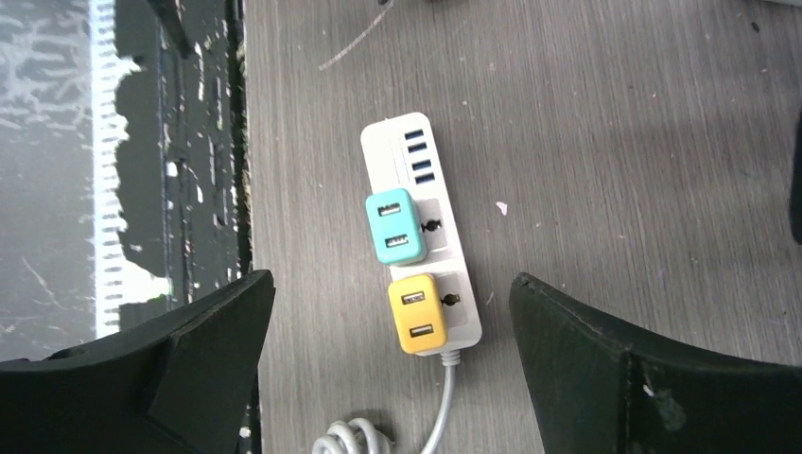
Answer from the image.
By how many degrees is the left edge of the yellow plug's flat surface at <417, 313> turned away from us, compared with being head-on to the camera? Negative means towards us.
2
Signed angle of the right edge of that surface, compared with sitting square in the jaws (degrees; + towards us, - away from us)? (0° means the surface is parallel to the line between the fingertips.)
5
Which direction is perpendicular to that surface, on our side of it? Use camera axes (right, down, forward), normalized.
(-0.08, -0.13, -0.99)
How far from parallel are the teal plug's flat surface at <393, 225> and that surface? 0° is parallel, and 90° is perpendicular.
2 deg
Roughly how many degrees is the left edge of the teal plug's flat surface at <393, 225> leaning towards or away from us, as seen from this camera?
Away by 8 deg
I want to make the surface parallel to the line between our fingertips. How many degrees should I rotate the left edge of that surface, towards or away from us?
Turn it towards us by 8 deg
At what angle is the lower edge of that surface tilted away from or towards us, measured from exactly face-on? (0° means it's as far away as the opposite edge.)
Towards by 7 deg
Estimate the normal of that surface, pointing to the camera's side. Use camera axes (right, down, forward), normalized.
(-0.12, -0.12, -0.99)
